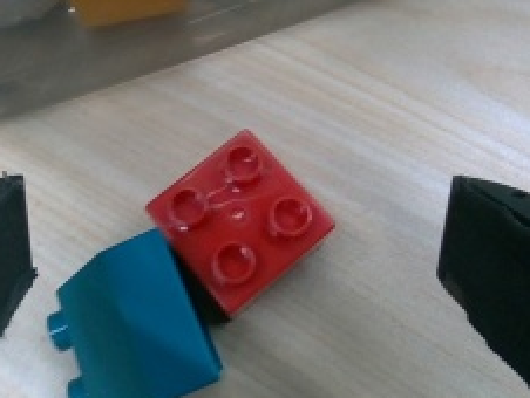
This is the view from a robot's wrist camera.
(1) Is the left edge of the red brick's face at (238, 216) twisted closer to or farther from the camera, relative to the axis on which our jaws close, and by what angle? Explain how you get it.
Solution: Normal (right, down, forward): [0.11, -0.27, -0.96]
Line between the fingertips: [0.99, 0.00, 0.15]
Result: 2 degrees farther from the camera
